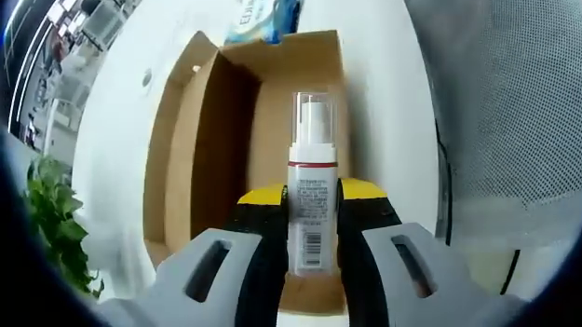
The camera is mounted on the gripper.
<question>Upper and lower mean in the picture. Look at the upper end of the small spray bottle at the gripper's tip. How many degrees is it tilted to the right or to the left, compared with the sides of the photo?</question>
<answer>to the right by 1 degree</answer>
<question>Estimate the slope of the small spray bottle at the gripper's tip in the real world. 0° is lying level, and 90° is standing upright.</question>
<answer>10 degrees</answer>
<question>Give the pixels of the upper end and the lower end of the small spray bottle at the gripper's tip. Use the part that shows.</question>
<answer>column 314, row 92 and column 310, row 275</answer>
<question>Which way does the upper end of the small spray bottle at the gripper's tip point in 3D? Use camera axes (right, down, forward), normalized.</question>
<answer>[0.03, -1.00, -0.06]</answer>
